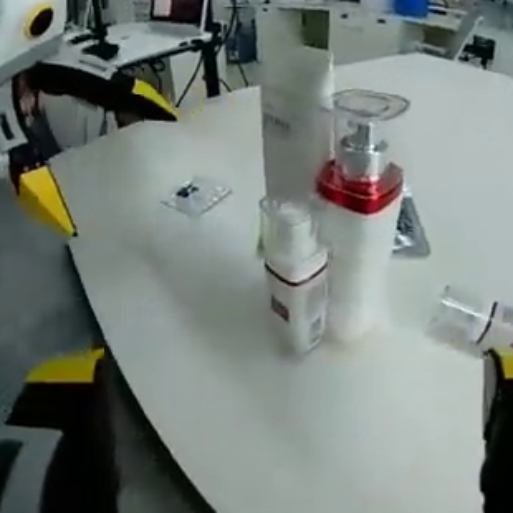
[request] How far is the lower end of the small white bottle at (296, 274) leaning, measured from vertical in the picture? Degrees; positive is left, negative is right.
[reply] -9
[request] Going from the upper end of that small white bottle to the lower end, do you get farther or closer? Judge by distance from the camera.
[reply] farther
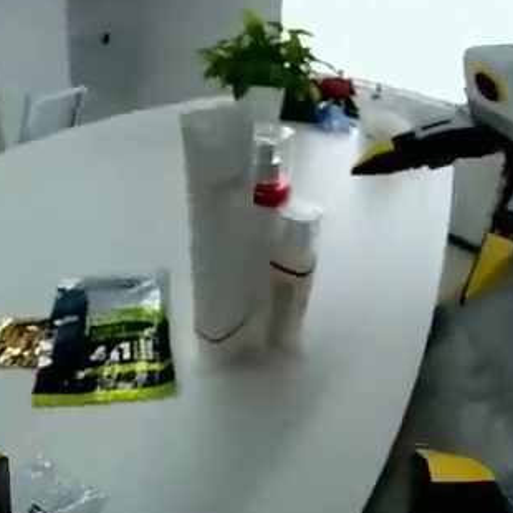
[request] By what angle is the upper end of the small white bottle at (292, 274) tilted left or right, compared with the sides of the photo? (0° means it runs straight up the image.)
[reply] right by 10 degrees
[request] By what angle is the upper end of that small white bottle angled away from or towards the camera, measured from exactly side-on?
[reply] towards by 34 degrees
